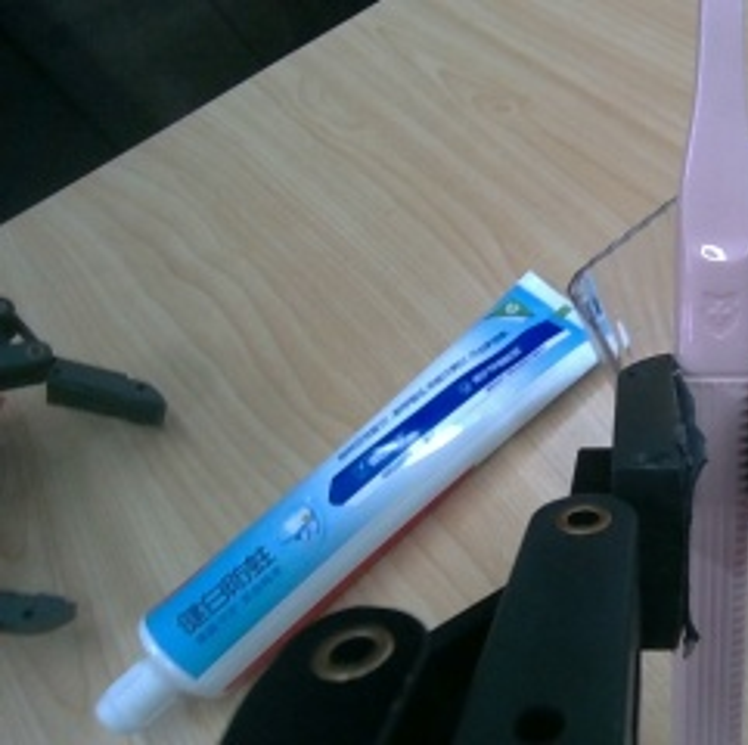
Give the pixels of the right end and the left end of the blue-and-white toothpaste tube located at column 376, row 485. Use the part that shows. column 572, row 308 and column 108, row 727
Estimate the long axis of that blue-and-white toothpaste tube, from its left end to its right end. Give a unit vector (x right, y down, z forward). [0.74, -0.66, 0.12]
